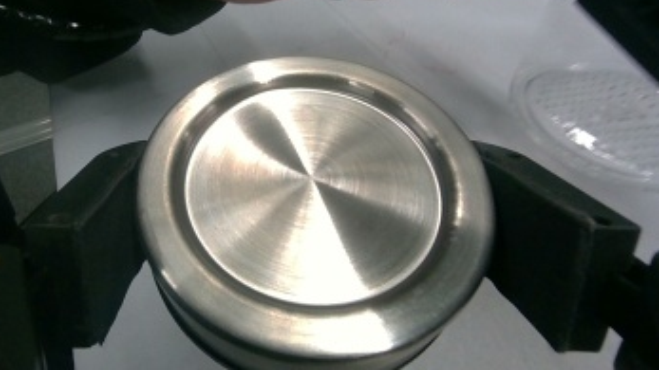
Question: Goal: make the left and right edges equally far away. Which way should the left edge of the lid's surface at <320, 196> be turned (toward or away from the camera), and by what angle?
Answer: turn it 3° away from the camera

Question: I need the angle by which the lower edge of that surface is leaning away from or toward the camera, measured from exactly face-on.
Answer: 25° toward the camera

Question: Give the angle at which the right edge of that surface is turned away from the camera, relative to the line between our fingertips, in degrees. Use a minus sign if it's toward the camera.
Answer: -4

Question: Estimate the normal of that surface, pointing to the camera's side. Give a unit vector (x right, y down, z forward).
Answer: [0.07, -0.45, -0.89]

